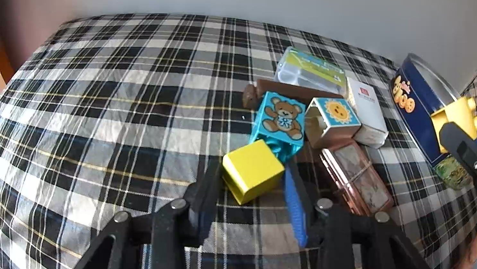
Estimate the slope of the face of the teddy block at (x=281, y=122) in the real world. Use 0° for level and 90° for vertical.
3 degrees

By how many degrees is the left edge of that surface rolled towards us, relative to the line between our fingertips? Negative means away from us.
12

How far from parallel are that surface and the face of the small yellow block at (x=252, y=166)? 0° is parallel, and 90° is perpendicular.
1 degree

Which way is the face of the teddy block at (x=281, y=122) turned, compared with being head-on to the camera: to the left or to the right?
Right

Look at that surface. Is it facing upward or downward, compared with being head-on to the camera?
Up

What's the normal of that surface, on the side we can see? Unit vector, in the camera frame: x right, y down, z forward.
x=0.16, y=-0.53, z=-0.83

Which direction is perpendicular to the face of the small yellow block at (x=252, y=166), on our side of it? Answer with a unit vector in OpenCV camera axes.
x=0.15, y=-0.53, z=-0.83

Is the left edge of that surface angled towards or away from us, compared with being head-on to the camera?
Towards

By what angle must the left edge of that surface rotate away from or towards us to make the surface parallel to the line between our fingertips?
Turn it away from us by 11 degrees

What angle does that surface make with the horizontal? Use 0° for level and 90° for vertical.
3 degrees

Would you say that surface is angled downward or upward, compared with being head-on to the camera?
Up

